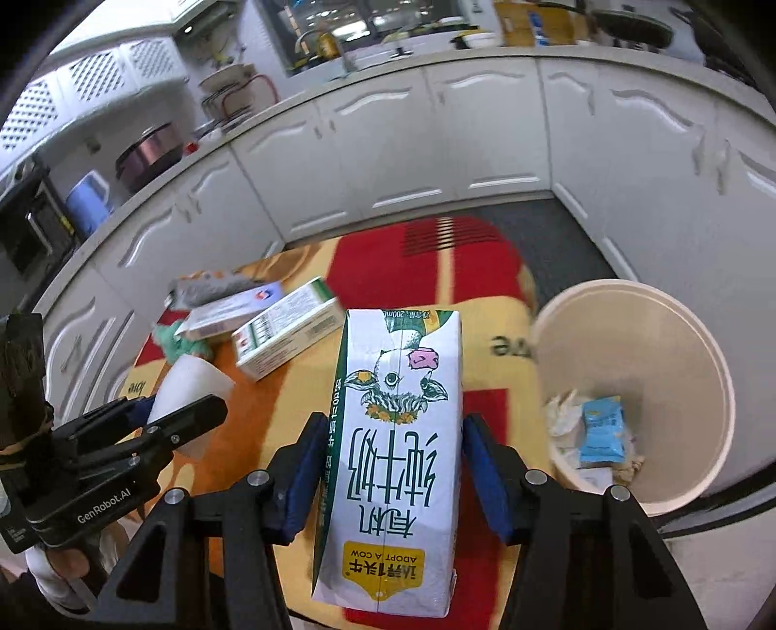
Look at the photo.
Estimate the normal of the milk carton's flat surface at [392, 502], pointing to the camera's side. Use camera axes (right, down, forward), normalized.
(-0.15, -0.48, -0.86)
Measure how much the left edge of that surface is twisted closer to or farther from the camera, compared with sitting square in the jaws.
Farther by 8°
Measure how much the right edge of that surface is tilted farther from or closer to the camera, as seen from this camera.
Closer by 8°
